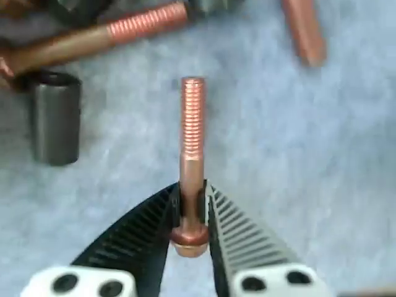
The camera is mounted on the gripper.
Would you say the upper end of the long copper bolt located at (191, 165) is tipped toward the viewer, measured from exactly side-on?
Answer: yes
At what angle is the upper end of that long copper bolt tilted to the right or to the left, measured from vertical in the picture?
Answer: 2° right
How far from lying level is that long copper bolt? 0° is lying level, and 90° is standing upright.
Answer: 7°
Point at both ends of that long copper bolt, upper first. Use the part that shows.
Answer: (194, 77) and (189, 257)
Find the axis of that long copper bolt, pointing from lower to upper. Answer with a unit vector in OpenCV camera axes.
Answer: x=0.03, y=-0.93, z=-0.35
